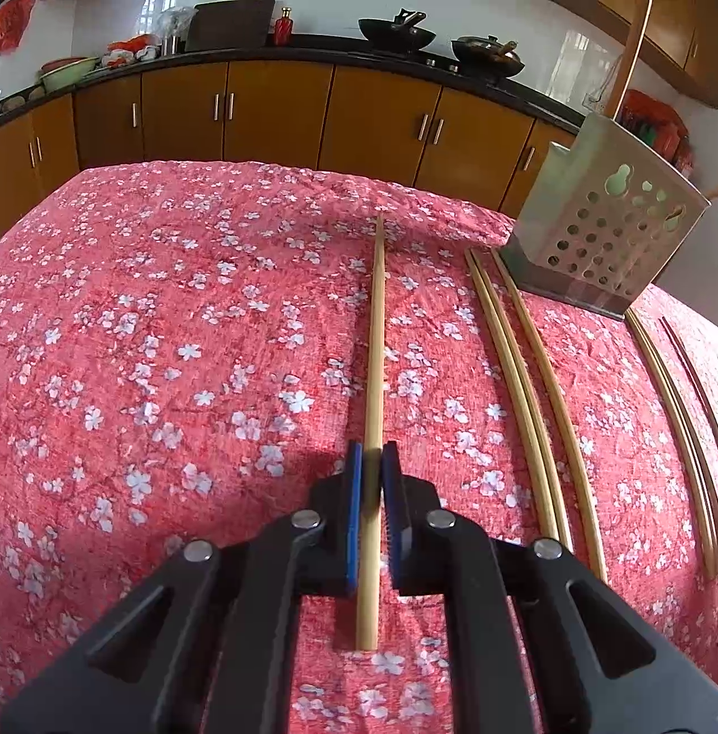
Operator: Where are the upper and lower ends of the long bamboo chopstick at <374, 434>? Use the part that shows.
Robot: <379, 214> and <367, 650>
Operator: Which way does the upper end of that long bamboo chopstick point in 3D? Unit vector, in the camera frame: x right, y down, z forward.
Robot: [0.05, -0.76, 0.64]
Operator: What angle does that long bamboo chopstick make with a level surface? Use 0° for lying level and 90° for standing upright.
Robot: 1 deg
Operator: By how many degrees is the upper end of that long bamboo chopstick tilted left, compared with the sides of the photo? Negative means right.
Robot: -2
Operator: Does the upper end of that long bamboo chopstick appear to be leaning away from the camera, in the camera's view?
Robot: Yes
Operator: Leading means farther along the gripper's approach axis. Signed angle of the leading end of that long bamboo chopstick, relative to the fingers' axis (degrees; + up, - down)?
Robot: 35
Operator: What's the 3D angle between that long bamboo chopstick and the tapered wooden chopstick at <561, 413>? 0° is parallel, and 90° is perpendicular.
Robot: 3 deg
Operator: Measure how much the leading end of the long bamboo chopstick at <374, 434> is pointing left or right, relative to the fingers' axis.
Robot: 2 deg right
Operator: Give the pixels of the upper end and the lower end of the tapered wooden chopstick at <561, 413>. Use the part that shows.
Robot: <493, 250> and <600, 584>
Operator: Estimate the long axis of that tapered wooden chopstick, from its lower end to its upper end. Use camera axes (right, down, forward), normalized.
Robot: [0.01, -0.78, 0.63]
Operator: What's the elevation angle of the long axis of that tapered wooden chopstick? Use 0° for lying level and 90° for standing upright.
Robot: 0 deg
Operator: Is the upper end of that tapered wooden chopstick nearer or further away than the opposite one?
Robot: Further away
